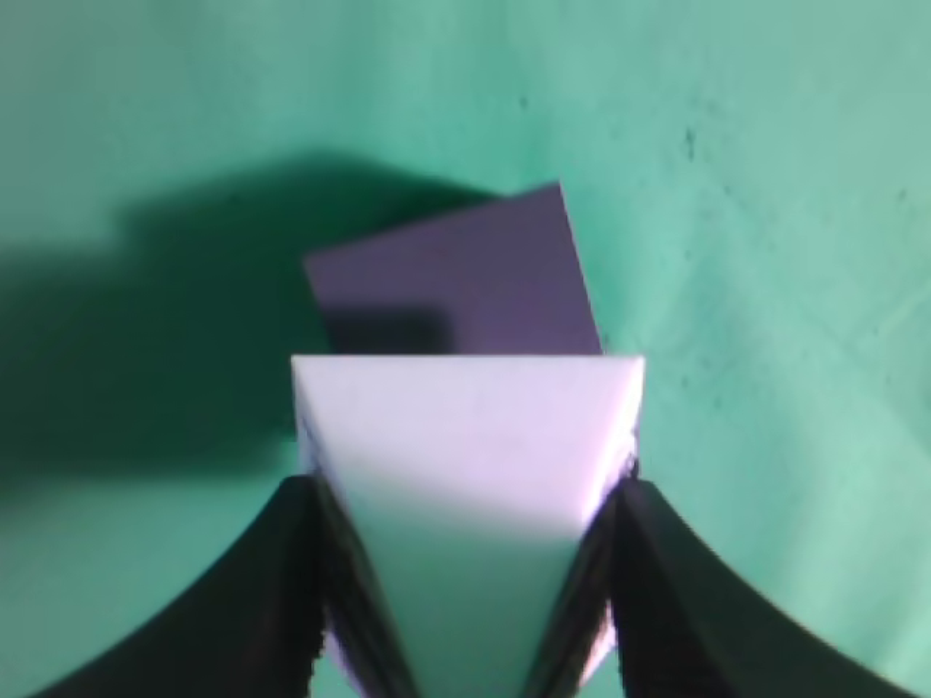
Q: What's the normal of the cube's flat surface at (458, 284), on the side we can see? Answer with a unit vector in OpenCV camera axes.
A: (0.02, 0.11, -0.99)
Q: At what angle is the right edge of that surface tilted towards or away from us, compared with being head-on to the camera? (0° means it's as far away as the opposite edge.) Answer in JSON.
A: {"direction": "away", "degrees": 1}
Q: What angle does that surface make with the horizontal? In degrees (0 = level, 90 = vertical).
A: 4 degrees
